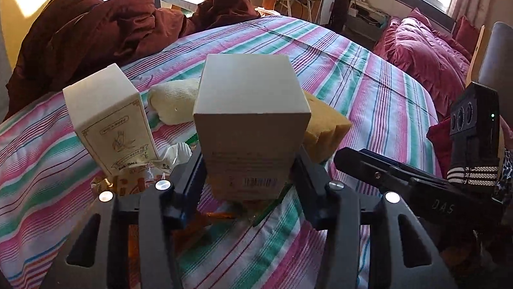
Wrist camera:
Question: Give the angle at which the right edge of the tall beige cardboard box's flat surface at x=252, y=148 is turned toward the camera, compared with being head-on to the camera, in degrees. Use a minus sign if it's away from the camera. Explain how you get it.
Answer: Normal (right, down, forward): [0.05, 0.78, -0.62]
Result: -3

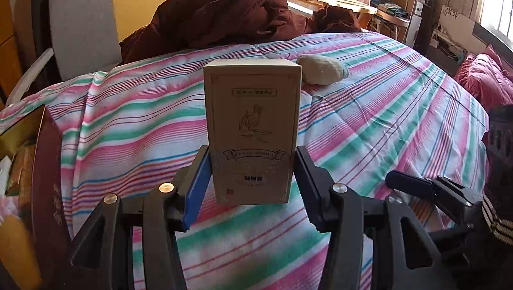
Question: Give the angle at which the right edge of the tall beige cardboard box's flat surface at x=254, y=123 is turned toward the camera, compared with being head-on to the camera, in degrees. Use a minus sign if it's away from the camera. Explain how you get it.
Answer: Normal (right, down, forward): [-0.01, 0.51, -0.86]
Result: 1

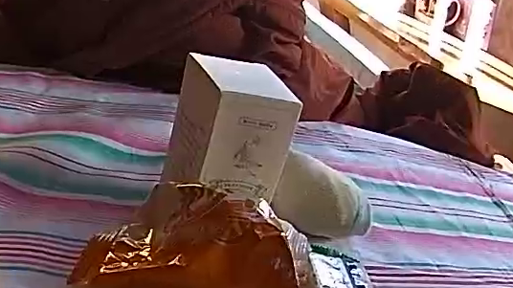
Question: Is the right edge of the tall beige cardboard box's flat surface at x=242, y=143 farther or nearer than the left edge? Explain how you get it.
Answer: Normal (right, down, forward): [0.39, 0.47, -0.79]
Result: farther

